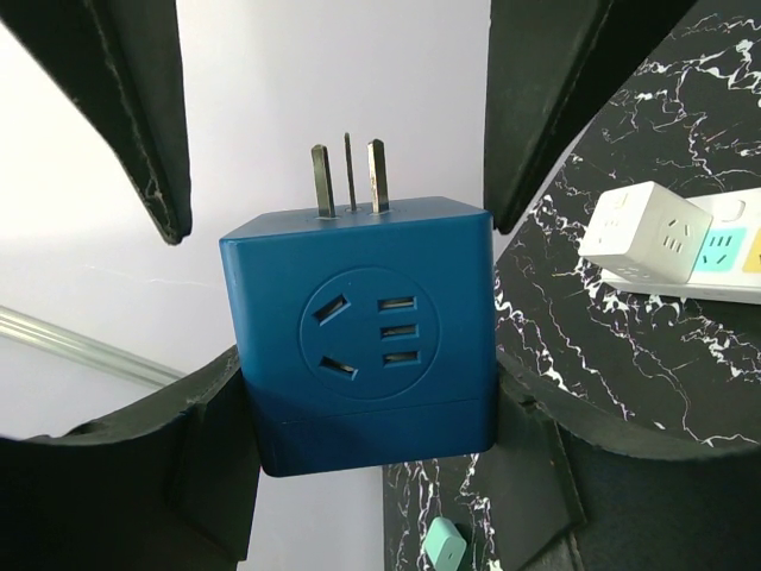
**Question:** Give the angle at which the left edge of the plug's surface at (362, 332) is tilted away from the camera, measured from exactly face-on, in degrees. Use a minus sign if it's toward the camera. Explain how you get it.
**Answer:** Normal (right, down, forward): (0.08, 0.27, -0.96)
Result: -2

